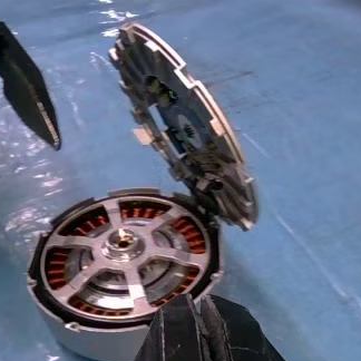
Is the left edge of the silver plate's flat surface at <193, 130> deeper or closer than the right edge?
Deeper.
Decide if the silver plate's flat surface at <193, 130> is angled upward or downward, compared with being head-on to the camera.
Downward.
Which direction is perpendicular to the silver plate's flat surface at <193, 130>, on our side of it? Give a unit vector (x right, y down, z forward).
(-0.77, 0.57, -0.29)
